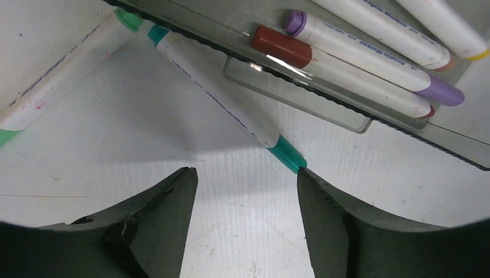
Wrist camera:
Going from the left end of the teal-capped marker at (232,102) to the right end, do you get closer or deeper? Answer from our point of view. Deeper.
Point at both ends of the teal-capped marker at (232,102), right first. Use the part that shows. (303,169) and (152,27)
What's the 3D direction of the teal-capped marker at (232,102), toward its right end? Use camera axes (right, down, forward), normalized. [0.70, 0.63, 0.33]
